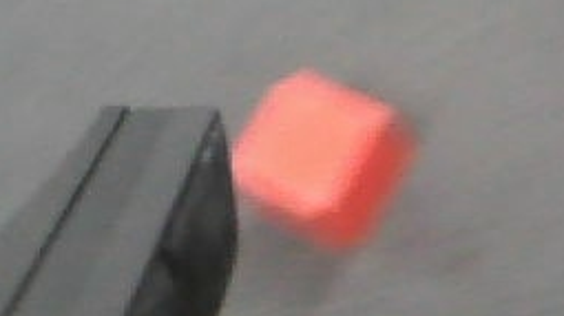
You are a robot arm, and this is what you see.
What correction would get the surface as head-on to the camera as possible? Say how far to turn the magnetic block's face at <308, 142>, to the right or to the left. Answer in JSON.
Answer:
{"turn": "right", "degrees": 17}
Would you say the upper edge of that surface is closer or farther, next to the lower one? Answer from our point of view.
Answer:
Farther.
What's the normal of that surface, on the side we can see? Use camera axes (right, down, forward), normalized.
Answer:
[-0.29, -0.39, -0.87]
